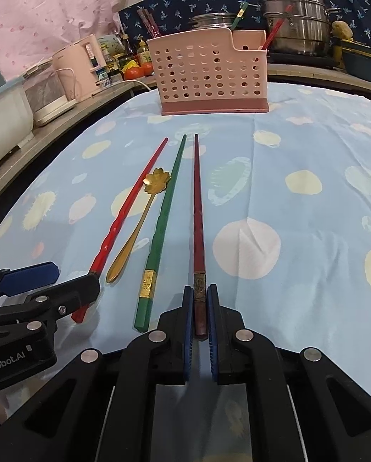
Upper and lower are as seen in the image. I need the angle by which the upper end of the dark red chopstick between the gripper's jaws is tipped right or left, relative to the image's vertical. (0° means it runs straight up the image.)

Left by 1°.

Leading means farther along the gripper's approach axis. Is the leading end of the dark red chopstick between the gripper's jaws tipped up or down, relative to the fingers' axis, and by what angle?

Up by 34°.

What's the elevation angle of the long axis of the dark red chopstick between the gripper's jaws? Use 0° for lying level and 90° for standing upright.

3°.

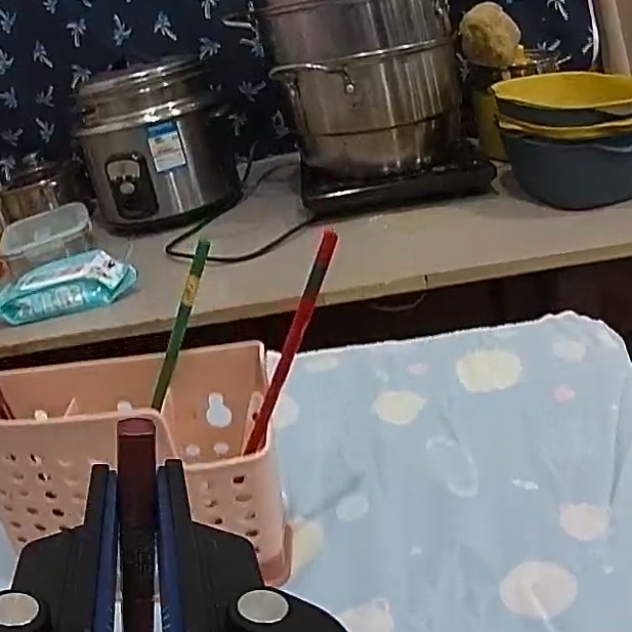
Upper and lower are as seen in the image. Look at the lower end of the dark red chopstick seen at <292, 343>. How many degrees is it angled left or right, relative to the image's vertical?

Left by 21°.

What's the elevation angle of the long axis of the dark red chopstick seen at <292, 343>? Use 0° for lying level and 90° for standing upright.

53°.

